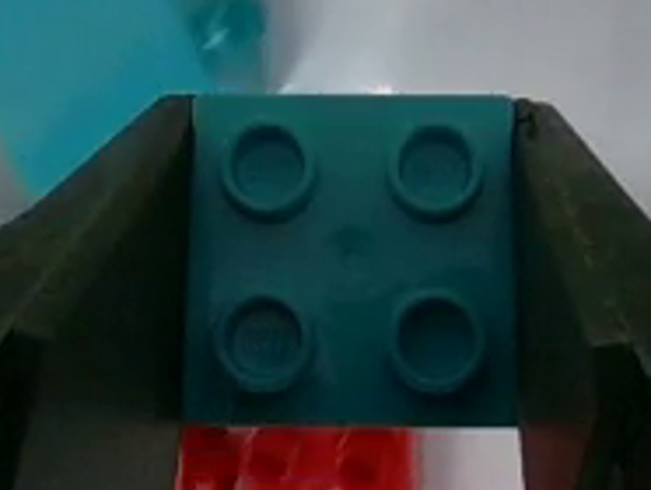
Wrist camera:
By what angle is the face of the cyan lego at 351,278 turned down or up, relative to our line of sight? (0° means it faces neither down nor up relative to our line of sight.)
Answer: 2° up
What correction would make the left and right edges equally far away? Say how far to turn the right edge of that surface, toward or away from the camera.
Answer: turn it 5° away from the camera
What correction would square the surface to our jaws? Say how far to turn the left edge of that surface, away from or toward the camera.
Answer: turn it 2° toward the camera
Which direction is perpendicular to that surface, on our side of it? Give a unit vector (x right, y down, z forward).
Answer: (-0.11, -0.06, -0.99)
